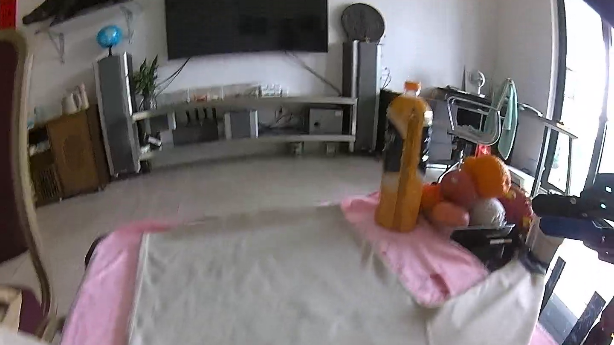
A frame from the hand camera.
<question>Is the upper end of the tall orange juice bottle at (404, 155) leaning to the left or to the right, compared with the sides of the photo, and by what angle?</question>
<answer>to the right by 9 deg</answer>
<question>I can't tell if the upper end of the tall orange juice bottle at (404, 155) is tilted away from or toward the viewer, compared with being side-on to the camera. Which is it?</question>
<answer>toward the viewer</answer>
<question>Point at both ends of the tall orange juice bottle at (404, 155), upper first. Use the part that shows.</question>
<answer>(414, 82) and (391, 229)</answer>
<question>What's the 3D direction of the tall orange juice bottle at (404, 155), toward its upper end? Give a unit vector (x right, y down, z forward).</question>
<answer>(0.07, -0.97, -0.25)</answer>
